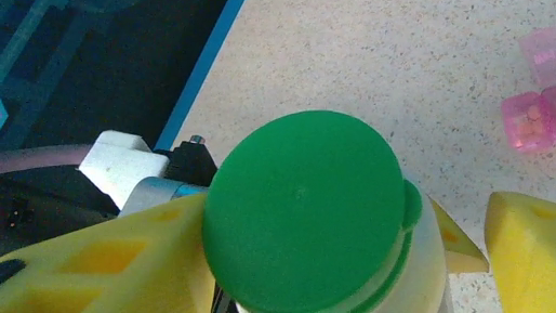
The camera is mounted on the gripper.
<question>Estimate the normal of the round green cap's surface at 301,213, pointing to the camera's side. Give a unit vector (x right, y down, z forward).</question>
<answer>x=-0.32, y=-0.45, z=-0.83</answer>
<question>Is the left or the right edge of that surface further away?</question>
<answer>The left edge</answer>
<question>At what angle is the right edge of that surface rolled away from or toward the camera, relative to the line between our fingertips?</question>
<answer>10° toward the camera</answer>
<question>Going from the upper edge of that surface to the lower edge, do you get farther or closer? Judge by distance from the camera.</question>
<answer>Closer</answer>
